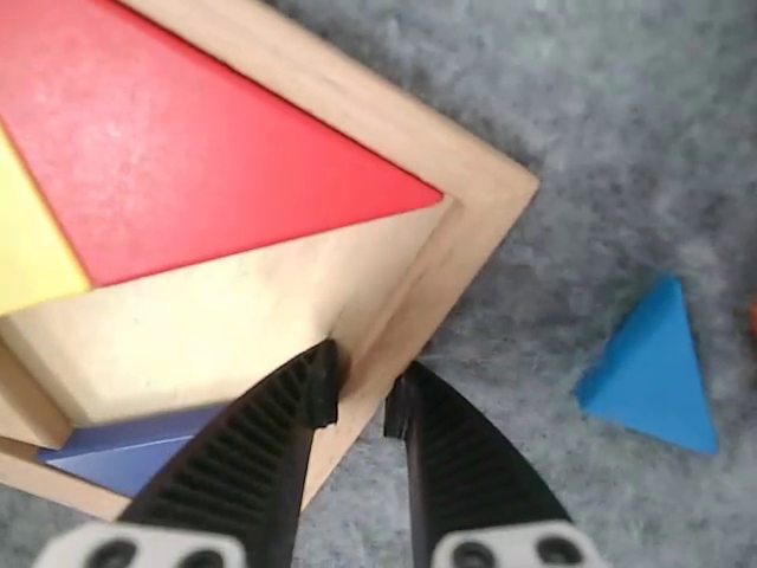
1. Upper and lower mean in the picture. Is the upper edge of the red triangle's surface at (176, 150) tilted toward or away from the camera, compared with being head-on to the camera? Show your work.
Normal (right, down, forward): x=0.00, y=0.50, z=-0.87
Result: toward
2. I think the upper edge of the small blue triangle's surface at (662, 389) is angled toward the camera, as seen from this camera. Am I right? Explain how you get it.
Normal (right, down, forward): x=-0.02, y=0.47, z=-0.88
Result: yes
